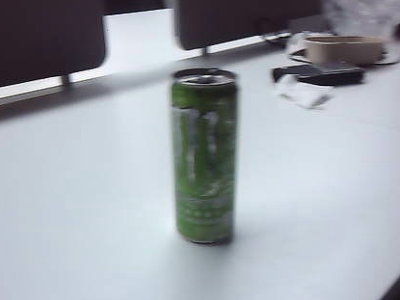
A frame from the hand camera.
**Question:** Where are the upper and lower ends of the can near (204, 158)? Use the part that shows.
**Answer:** (204, 69) and (205, 243)

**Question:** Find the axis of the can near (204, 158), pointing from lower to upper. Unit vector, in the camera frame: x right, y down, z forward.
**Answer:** (-0.01, -0.92, -0.39)

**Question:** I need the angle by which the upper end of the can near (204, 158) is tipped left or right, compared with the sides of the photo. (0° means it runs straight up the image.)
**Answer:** 0 degrees.

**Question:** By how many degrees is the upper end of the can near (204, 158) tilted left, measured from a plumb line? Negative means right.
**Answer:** 1

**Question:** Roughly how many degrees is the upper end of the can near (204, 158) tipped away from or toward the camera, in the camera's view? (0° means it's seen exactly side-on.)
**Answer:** 25 degrees toward.

